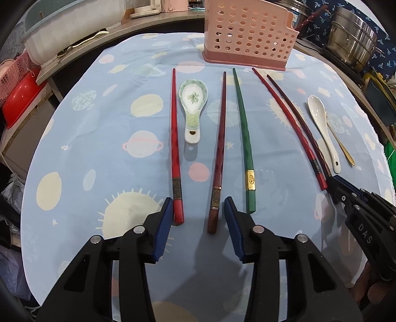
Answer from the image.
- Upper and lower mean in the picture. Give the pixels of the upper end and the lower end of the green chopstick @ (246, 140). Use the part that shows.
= (233, 68) and (251, 214)
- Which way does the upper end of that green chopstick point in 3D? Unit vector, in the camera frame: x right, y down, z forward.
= x=0.08, y=-0.87, z=0.48
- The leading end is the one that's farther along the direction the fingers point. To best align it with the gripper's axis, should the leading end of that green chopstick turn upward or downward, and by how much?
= Turn it downward by 46 degrees.
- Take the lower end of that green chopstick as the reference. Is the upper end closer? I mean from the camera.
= Nope.
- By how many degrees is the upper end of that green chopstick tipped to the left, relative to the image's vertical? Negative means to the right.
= 7
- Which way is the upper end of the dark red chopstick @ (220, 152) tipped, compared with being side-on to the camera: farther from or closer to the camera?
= Farther from the camera.
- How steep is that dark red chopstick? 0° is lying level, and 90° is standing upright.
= 1 degree.
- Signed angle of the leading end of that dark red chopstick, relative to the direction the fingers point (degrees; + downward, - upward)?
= -46
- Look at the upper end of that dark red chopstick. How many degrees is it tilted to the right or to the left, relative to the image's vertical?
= To the right by 5 degrees.
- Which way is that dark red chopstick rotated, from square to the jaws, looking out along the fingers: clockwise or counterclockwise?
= Clockwise.
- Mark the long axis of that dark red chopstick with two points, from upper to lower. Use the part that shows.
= (224, 71) and (211, 233)
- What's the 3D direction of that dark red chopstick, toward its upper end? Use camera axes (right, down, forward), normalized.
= x=0.15, y=-0.87, z=0.47
